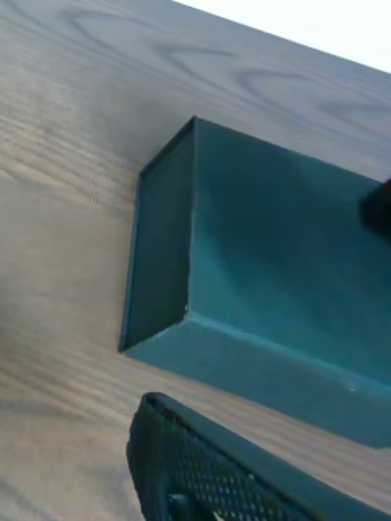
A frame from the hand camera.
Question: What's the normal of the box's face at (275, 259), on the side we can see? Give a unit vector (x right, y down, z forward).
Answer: [0.57, -0.42, -0.71]

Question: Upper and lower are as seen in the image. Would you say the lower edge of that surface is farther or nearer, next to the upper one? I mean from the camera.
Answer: nearer

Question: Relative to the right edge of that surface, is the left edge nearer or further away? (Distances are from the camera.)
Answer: nearer

